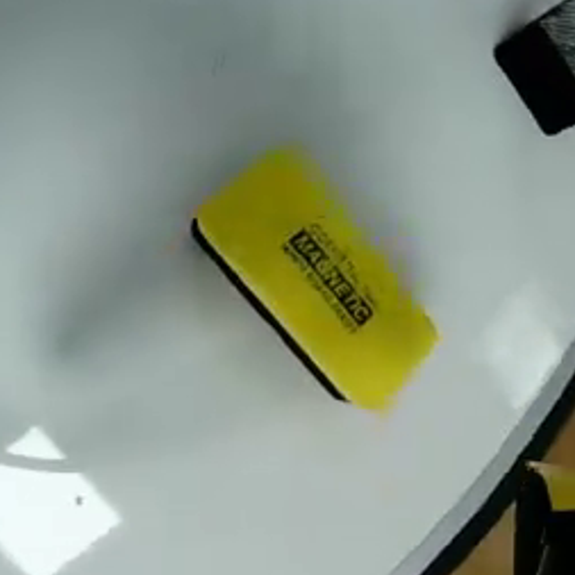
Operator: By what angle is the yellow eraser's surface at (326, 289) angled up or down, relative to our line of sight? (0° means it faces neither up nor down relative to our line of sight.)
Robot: Up by 5 degrees.
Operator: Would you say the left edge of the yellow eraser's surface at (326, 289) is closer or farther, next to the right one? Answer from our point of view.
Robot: Closer.
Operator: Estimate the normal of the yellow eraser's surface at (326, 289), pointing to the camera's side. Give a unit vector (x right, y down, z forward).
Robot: [0.29, -0.08, -0.95]
